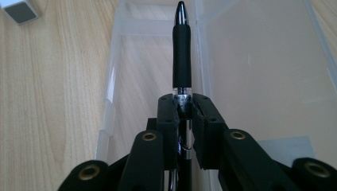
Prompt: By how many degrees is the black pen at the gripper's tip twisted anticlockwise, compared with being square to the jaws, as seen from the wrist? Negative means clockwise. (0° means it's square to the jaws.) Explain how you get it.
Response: Ends: upper 181,1; lower 186,190
Axis, lower to upper (right, down, forward): x=-0.01, y=-0.98, z=0.21
Fingers: x=-0.01, y=-0.31, z=0.95
Result: 1

